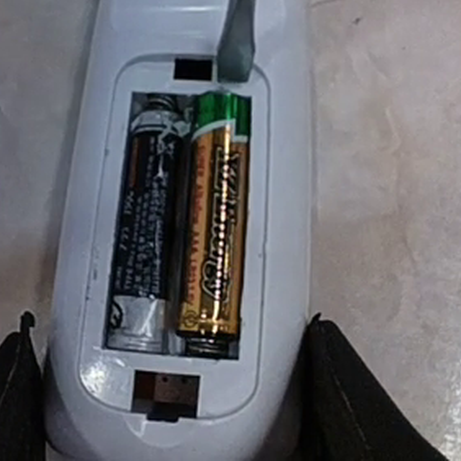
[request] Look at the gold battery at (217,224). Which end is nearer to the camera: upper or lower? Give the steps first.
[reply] Ends: upper (225,93); lower (206,356)
Axis, lower to upper (right, down, forward): [0.06, -0.98, 0.20]
Result: the lower end
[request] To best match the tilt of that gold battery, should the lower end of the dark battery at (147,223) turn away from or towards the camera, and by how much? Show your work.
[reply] Ends: lower (134,351); upper (159,94)
Axis, upper to lower (right, down, forward): [-0.04, 0.98, -0.20]
Other ends: lower (206,356); upper (225,93)
Other axis, upper to lower: [-0.06, 0.98, -0.20]
Result: 0 deg
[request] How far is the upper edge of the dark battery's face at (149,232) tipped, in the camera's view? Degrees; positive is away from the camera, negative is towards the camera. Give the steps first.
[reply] Normal (right, down, forward): [0.01, -0.20, -0.98]
Result: 11
